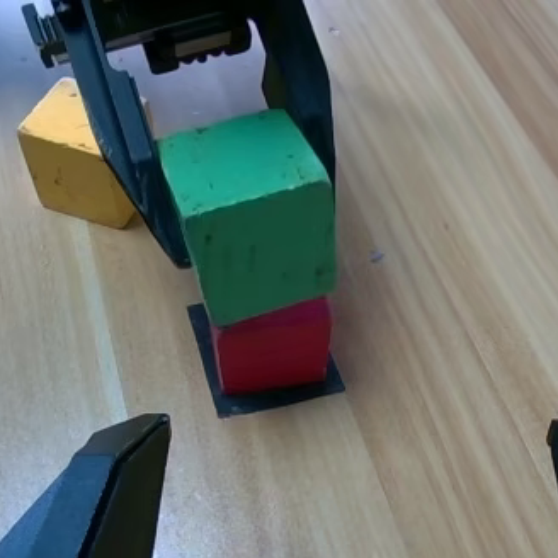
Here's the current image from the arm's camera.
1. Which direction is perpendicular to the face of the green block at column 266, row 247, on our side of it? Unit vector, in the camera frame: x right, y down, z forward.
(0.31, 0.62, -0.72)
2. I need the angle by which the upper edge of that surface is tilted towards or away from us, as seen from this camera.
Towards by 38 degrees.
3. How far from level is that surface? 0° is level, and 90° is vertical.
81 degrees.
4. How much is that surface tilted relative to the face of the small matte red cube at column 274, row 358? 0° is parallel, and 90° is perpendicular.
10 degrees.
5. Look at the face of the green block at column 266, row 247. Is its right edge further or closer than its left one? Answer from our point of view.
Further.
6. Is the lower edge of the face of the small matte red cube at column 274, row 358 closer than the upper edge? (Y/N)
N
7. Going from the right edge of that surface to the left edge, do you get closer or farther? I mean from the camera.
Closer.
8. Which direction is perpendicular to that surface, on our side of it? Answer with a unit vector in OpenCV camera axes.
(0.20, 0.74, -0.65)
